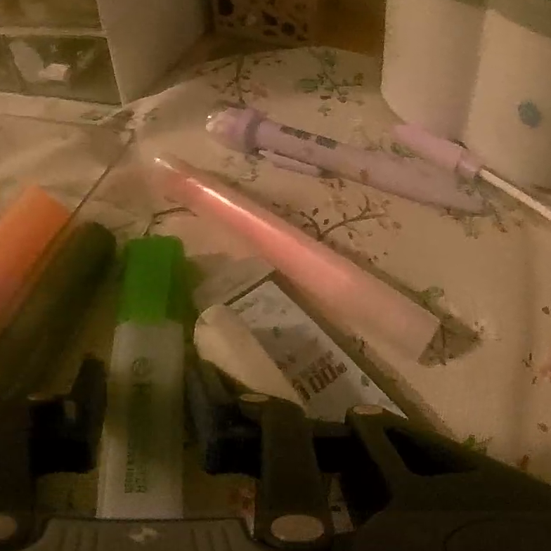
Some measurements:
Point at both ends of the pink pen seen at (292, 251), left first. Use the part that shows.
(153, 159) and (426, 347)
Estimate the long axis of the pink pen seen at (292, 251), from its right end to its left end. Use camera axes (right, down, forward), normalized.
(-0.74, -0.54, 0.40)
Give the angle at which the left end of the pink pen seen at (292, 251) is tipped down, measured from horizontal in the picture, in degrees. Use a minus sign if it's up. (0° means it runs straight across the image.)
-35
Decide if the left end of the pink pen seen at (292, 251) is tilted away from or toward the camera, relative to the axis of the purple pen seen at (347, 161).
away
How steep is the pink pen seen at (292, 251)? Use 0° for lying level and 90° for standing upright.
1°
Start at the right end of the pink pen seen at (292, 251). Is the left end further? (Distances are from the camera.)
yes
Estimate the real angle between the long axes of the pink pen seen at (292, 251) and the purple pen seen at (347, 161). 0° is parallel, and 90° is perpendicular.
25°
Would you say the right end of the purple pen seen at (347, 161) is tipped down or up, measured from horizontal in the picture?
down
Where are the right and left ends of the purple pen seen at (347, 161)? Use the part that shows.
(484, 203) and (206, 125)
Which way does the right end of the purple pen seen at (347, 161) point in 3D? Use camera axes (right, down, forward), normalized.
(0.95, 0.30, -0.12)
